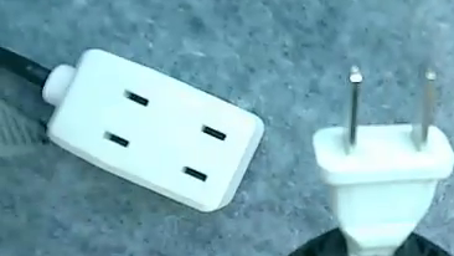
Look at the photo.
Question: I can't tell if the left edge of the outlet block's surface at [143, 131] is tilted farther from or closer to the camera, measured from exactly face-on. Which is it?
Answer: farther

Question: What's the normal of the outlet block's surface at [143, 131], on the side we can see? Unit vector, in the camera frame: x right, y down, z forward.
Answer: [-0.25, 0.00, -0.97]

